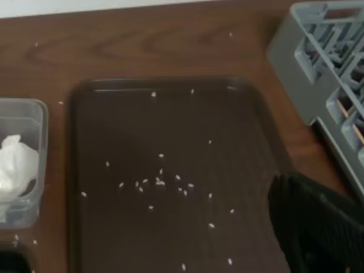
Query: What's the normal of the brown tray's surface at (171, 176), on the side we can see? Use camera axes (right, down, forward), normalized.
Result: (0.20, -0.53, -0.82)
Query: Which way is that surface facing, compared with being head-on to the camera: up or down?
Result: up
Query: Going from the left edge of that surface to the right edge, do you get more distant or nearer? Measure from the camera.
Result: more distant
